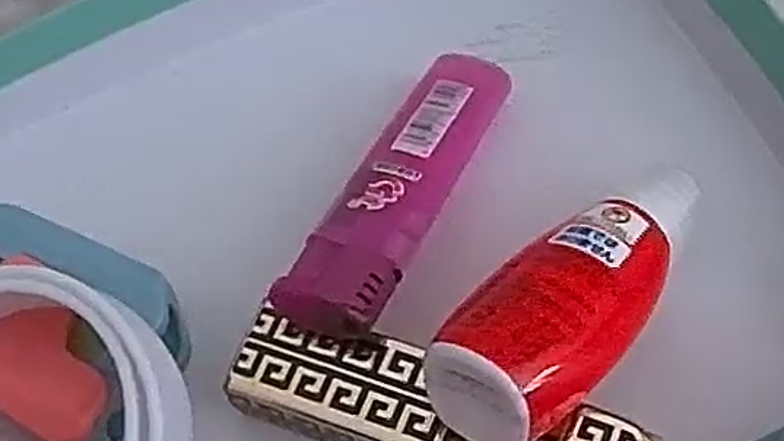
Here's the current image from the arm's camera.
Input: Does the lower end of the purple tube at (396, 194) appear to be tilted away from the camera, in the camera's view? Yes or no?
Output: No
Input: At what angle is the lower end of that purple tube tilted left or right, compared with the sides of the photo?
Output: 32° left
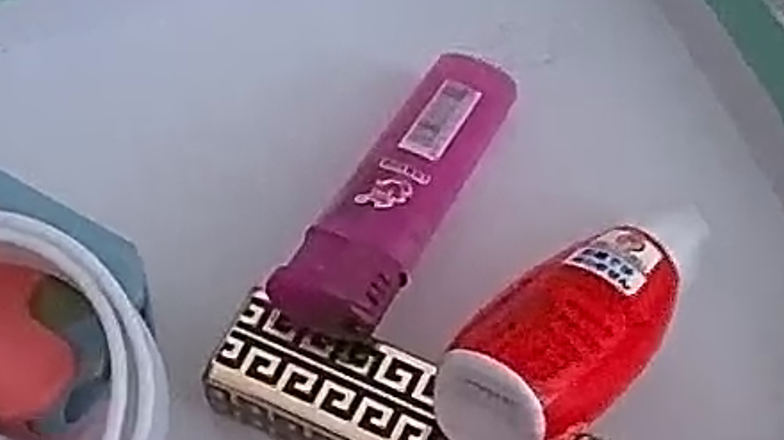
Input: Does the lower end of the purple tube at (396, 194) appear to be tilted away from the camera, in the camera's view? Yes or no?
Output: No
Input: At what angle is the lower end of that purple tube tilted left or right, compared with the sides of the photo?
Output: 34° left
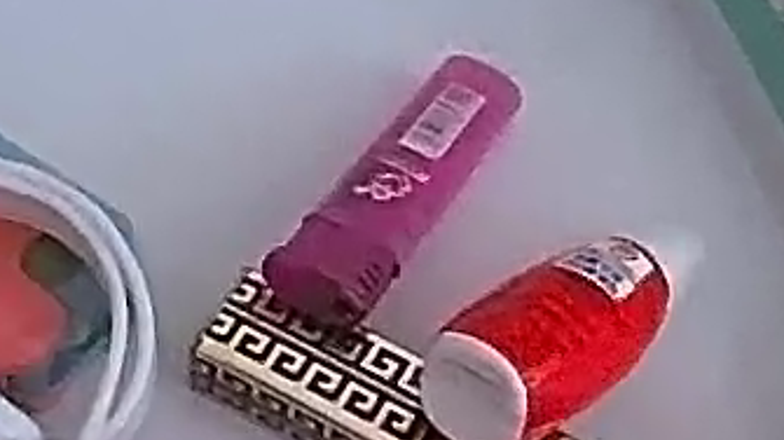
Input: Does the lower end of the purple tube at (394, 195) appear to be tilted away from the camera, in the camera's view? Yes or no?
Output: No
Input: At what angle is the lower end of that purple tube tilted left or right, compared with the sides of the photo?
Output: 39° left
